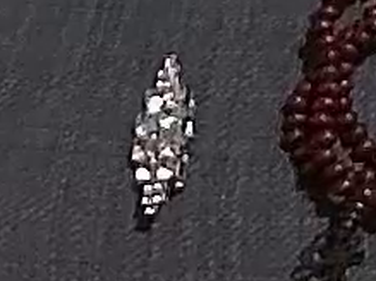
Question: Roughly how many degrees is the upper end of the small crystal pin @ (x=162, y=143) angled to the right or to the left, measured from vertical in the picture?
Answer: right by 9°

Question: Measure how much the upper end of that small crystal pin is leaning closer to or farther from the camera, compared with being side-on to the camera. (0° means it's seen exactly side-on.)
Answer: farther by 17°

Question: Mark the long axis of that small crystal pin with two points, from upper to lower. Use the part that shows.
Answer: (x=174, y=55) and (x=148, y=229)

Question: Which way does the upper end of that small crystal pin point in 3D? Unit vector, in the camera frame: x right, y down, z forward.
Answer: (0.11, -0.95, 0.30)

